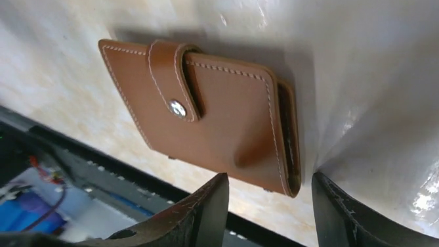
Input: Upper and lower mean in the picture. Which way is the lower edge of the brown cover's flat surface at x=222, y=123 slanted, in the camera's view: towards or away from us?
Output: Away
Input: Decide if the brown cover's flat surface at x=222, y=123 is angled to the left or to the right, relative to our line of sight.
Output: Left
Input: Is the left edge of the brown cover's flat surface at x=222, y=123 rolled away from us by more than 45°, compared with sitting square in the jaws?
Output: No
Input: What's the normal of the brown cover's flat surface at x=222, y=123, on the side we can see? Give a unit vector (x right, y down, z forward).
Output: x=-0.56, y=0.61, z=-0.56
